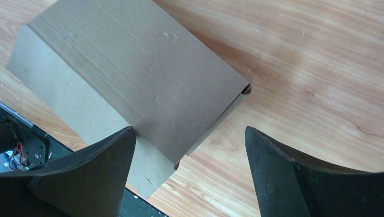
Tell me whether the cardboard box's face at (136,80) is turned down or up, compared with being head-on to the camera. Up.
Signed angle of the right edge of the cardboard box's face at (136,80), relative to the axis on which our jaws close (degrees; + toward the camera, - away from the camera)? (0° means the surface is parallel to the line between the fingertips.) -7
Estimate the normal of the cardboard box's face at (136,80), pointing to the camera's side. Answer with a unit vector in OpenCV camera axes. x=0.12, y=-0.24, z=-0.96
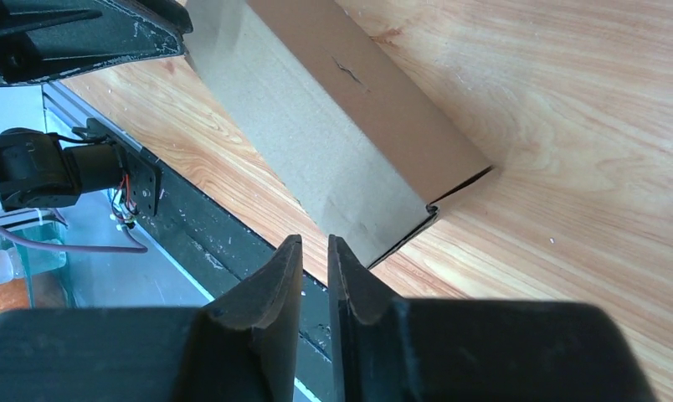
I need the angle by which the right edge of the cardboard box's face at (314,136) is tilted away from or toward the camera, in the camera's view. Toward the camera by 38°.
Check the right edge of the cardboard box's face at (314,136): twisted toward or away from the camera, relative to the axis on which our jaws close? Toward the camera.
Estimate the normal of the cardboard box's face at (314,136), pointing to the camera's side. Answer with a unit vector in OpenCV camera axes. x=-0.56, y=0.23, z=-0.80
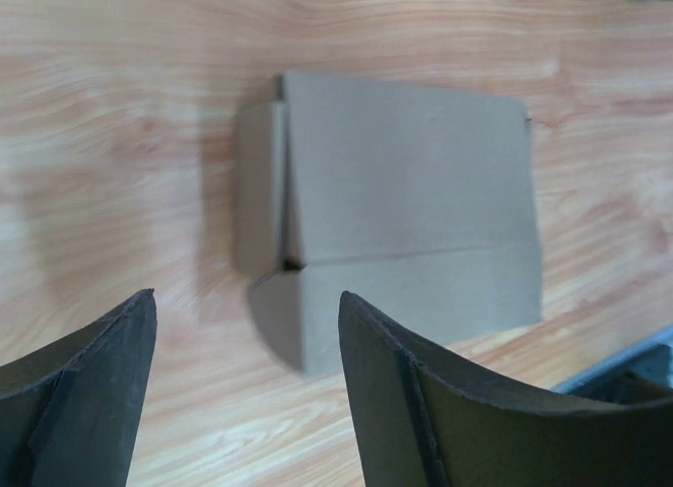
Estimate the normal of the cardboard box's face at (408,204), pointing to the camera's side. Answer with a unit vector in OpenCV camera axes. x=0.58, y=-0.03, z=-0.81
